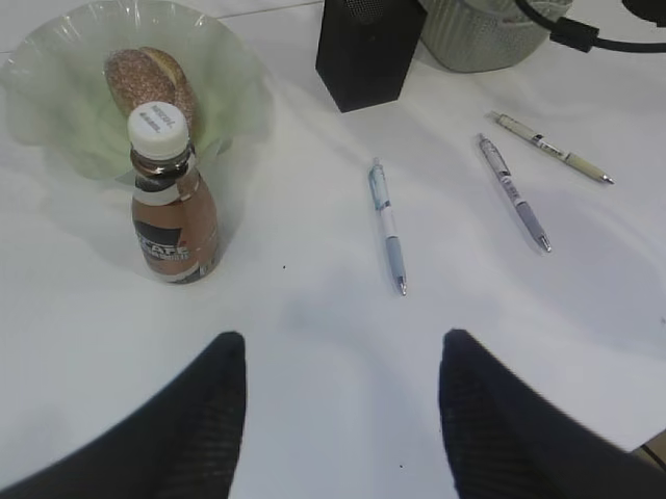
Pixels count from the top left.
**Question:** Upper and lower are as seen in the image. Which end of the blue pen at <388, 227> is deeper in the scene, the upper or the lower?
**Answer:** upper

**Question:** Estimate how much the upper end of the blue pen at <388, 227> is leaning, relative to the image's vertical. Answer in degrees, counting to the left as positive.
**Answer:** 13

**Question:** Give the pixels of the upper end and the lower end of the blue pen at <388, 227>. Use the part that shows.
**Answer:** <372, 159> and <404, 295>

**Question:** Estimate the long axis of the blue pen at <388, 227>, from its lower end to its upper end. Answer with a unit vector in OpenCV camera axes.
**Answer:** x=-0.14, y=-0.87, z=0.47

